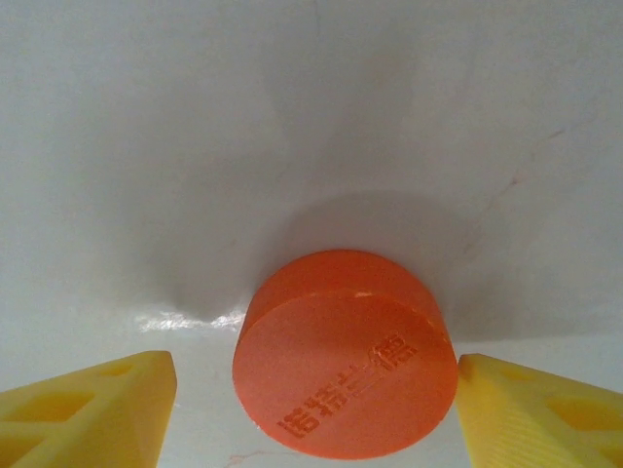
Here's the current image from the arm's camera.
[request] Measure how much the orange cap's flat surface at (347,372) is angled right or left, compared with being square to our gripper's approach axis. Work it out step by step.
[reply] Normal (right, down, forward): x=-0.06, y=0.37, z=-0.93
Fingers: x=0.01, y=-0.45, z=0.89
Result: Left by 3 deg
